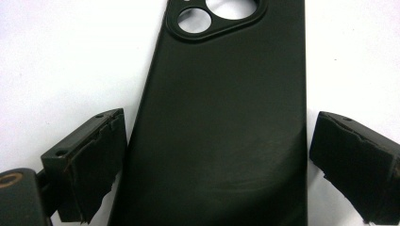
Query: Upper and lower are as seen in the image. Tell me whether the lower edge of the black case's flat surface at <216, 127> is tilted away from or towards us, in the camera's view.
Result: towards
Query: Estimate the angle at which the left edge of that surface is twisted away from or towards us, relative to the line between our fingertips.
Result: 1° away
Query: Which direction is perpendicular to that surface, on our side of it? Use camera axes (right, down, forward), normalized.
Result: (-0.01, -0.28, -0.96)
